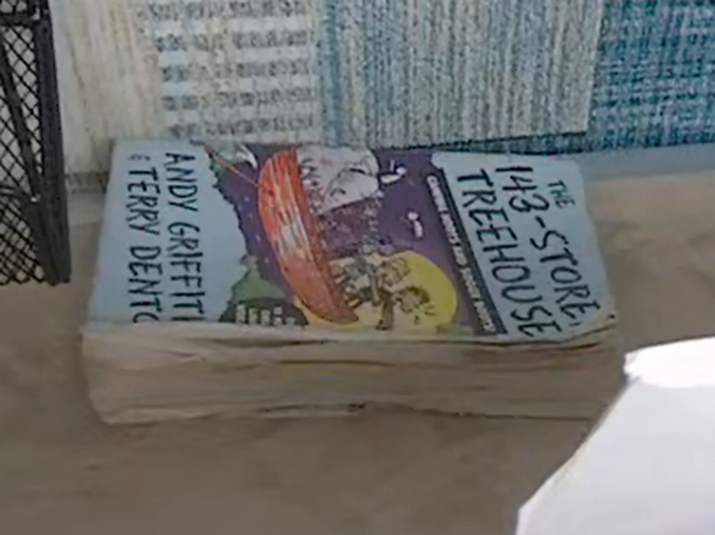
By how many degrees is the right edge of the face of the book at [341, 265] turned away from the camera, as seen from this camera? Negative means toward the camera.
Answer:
-1
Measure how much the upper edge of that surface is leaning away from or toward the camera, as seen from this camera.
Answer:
away by 50°
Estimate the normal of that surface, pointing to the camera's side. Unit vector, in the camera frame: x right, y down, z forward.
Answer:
x=-0.01, y=-0.77, z=-0.64
